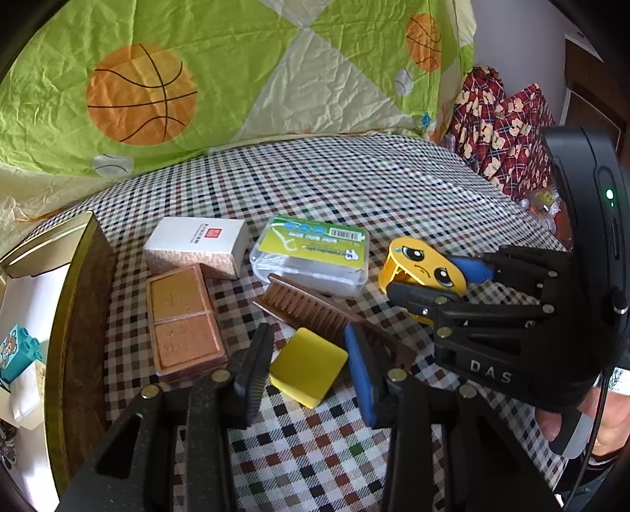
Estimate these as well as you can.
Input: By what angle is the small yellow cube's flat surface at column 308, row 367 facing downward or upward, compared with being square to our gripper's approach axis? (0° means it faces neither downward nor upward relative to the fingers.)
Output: upward by 45°
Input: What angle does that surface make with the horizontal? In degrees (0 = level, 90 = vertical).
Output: 13°
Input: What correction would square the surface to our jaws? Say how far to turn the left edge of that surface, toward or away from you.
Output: turn it toward me by 2°
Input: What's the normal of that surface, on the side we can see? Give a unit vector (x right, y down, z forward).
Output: x=0.00, y=-0.55, z=-0.84
